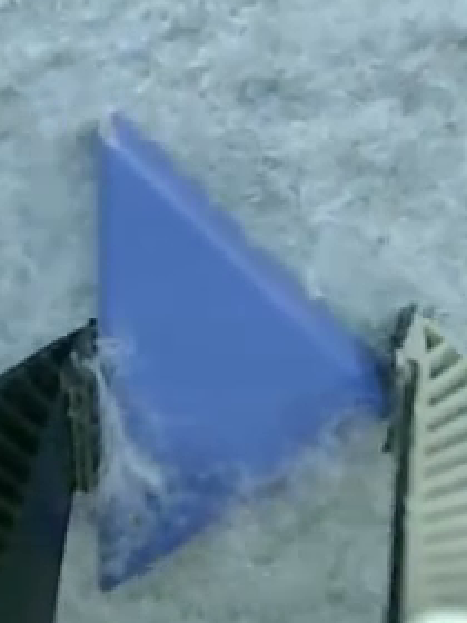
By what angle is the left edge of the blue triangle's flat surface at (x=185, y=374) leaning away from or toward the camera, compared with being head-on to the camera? Away from the camera by 6°
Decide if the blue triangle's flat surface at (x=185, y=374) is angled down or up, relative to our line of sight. Down
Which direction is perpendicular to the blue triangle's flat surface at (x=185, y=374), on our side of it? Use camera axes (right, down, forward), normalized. x=-0.04, y=0.50, z=-0.87
